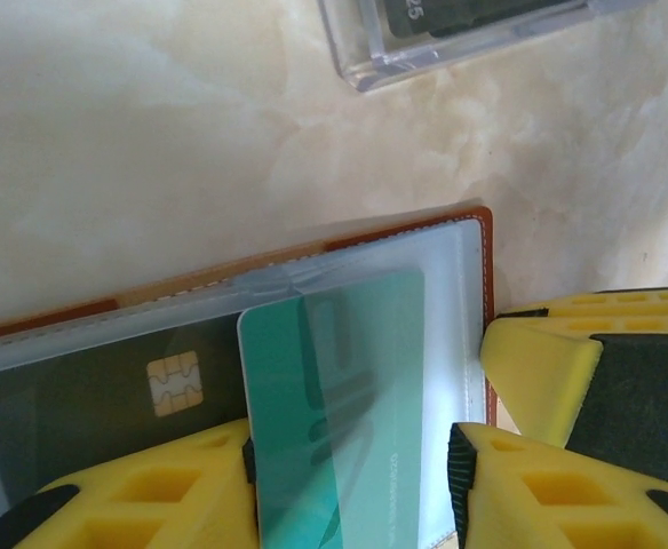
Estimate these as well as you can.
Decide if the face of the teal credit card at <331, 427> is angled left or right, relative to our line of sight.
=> right
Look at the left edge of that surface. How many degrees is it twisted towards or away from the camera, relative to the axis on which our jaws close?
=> 45° towards the camera
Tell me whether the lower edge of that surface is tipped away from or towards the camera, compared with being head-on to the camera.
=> away from the camera
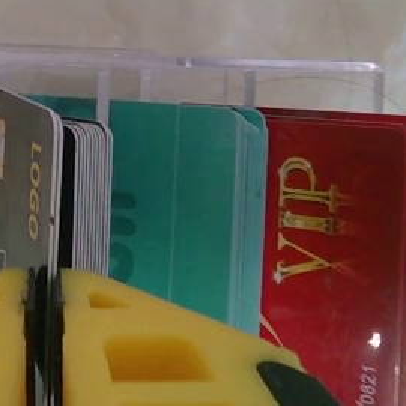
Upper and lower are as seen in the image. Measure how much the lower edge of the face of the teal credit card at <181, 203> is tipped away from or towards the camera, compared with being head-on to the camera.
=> 12° away from the camera
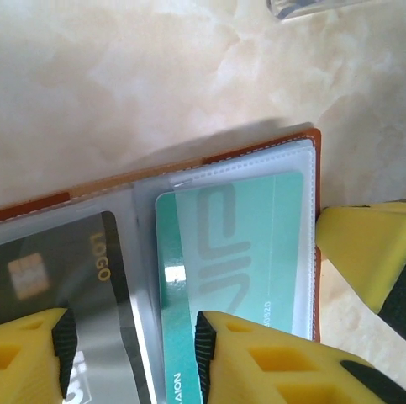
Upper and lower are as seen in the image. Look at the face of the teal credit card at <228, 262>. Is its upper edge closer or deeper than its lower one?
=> closer
